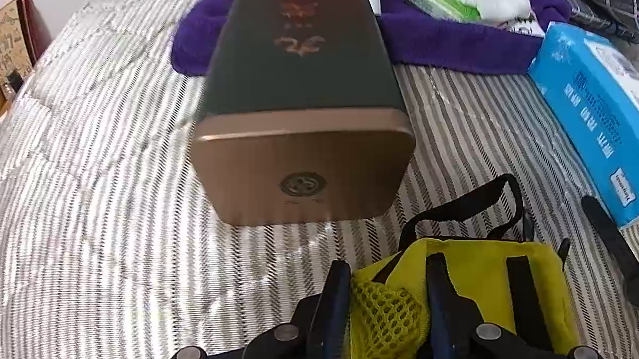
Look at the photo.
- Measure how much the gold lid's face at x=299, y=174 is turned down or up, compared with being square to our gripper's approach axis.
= down by 42°
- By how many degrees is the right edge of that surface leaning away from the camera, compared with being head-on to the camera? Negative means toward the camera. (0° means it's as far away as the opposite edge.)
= 4
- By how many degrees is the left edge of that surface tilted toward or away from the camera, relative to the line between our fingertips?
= toward the camera by 11°
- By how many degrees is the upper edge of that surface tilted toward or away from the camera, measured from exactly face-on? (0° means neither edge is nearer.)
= toward the camera by 54°
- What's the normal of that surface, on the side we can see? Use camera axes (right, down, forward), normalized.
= x=0.08, y=0.81, z=-0.58
